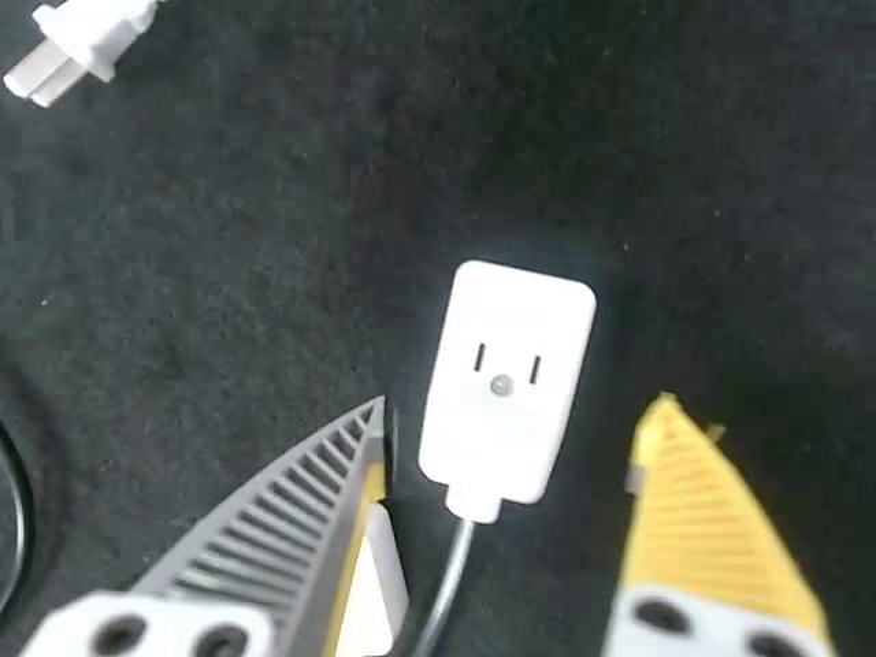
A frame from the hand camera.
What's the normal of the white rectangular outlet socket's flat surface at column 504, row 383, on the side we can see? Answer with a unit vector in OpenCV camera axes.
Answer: (-0.14, 0.08, -0.99)
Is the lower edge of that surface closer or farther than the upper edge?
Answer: Farther
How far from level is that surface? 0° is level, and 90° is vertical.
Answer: 2°
